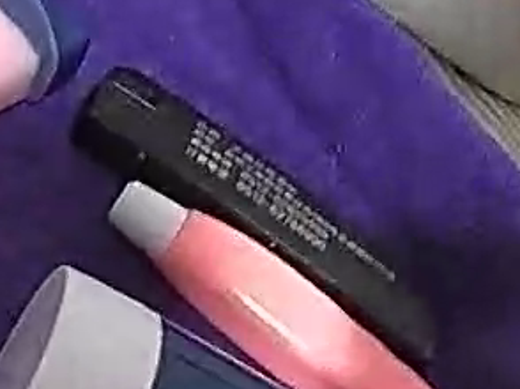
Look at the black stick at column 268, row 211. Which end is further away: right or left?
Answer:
The right end
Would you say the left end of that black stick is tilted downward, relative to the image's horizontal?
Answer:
No
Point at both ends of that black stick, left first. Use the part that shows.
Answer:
column 90, row 89 and column 437, row 345
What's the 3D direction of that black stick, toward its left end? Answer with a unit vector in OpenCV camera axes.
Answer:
[-0.82, -0.55, -0.17]
